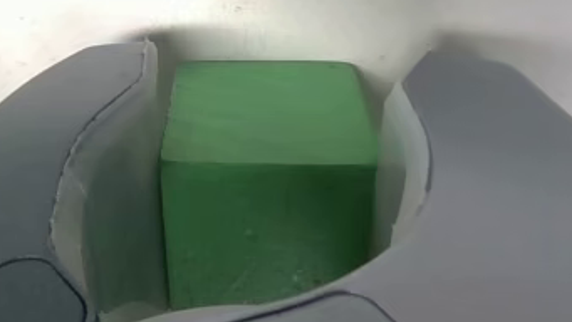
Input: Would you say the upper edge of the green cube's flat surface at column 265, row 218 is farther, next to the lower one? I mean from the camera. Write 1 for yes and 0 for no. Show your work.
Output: Normal (right, down, forward): (0.03, 0.48, -0.88)
Result: 0
